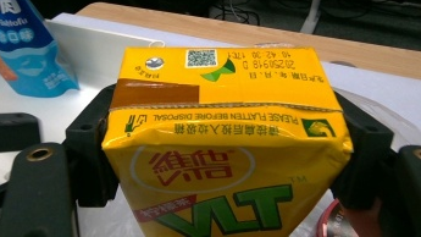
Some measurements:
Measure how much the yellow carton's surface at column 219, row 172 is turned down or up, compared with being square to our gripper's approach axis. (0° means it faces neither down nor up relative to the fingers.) down by 20°
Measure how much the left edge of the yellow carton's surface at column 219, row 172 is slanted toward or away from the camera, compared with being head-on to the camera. toward the camera by 4°
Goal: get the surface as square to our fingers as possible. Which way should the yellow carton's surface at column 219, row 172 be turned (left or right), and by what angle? turn it right by 2°
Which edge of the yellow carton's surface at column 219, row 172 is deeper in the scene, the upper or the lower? the lower edge
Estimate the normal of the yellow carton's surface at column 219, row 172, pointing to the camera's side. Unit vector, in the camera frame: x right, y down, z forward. (0.02, 0.70, -0.72)
